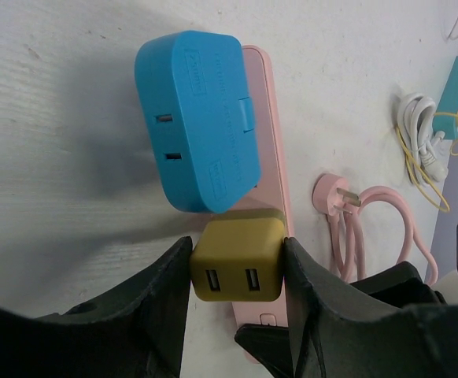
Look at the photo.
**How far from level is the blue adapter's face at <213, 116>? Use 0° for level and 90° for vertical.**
13 degrees

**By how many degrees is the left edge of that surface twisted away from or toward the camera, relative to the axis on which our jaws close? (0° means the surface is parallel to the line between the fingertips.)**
Toward the camera by 57 degrees

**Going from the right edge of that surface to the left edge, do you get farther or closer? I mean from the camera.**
Closer

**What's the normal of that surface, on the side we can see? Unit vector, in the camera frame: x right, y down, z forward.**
[0.79, 0.03, -0.61]

